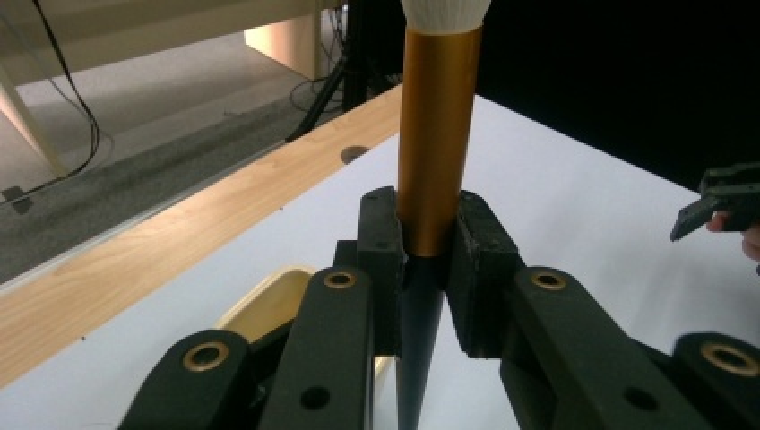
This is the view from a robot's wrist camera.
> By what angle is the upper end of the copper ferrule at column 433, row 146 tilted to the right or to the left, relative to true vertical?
9° left
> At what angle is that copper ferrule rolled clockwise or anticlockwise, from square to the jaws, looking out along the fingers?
2° clockwise
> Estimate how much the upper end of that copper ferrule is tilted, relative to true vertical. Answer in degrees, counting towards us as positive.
-18
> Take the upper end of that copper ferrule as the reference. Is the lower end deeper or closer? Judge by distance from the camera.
deeper
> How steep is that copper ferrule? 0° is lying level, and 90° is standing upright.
70°
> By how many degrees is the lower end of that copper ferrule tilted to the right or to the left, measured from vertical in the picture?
6° left
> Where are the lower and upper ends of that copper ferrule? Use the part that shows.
column 422, row 256 and column 445, row 25
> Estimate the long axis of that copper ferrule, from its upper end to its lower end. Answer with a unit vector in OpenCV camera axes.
x=-0.03, y=0.89, z=0.45
